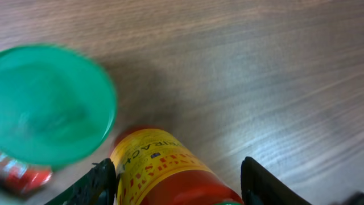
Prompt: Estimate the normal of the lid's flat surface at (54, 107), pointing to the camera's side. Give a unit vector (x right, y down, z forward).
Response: (0.33, 0.11, -0.94)

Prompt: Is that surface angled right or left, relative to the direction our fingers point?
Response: right

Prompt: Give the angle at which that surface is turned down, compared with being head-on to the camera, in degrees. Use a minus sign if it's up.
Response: 8

